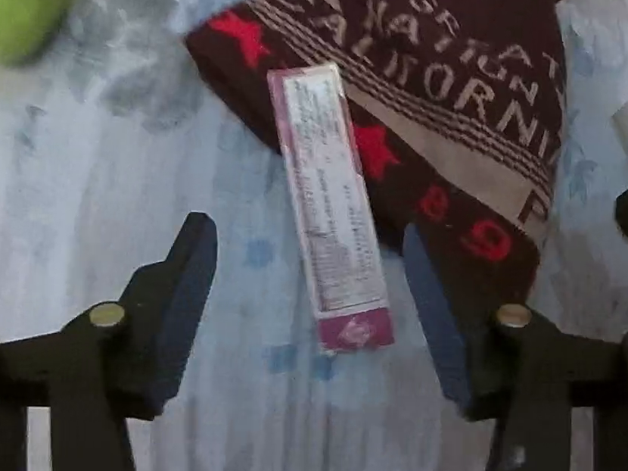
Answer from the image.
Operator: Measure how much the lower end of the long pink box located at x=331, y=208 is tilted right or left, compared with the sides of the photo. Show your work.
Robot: Ends: lower x=359, y=351; upper x=302, y=64
Result: right by 11 degrees
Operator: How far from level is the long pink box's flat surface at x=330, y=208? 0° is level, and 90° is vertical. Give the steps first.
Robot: Normal (right, down, forward): (0.02, -0.06, -1.00)
Up: (0.05, -0.25, -0.97)
Result: 11 degrees
